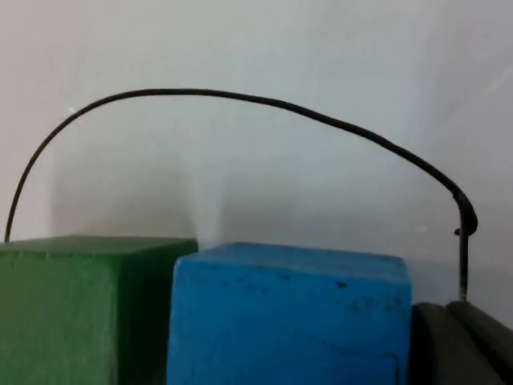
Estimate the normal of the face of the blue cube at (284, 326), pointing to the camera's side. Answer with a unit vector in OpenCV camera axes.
[-0.21, -0.12, -0.97]
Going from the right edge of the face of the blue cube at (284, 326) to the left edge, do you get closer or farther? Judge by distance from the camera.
farther
